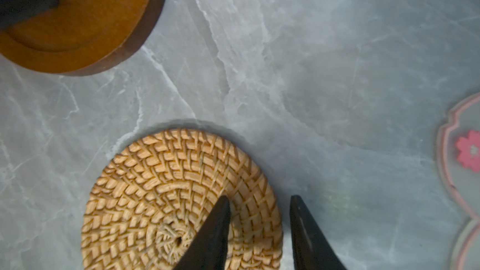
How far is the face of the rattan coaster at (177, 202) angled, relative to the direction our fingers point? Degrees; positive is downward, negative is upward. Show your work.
Normal (right, down, forward): [-0.16, 0.13, -0.98]
Fingers: [0.10, -0.59, 0.80]
Result: -29
